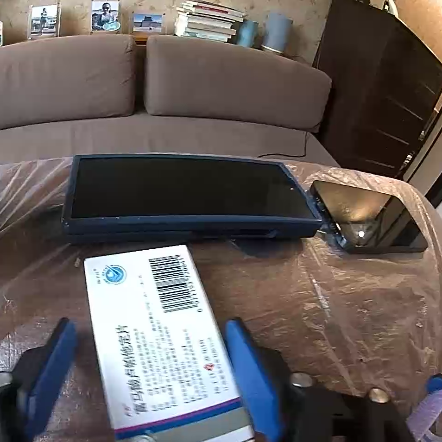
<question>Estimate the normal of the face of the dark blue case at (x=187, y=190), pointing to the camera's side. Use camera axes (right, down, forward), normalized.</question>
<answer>[0.26, -0.68, -0.68]</answer>
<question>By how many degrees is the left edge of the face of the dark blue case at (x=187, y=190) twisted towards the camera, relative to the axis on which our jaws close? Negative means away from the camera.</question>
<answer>3</answer>
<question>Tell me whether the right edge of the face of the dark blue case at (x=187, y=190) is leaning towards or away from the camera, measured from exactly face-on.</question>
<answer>Away.</answer>
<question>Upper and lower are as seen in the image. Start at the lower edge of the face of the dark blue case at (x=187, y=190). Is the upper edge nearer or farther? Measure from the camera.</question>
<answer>Farther.</answer>
